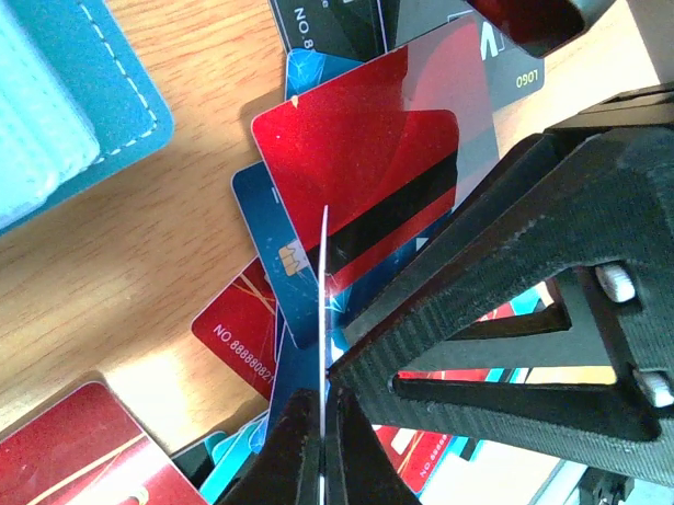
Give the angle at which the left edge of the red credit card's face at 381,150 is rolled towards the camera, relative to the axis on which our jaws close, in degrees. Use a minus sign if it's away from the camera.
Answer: 35
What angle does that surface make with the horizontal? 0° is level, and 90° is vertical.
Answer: 5°
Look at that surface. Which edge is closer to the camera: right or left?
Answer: The left edge
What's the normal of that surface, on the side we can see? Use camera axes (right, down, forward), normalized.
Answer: (0.59, 0.15, -0.79)
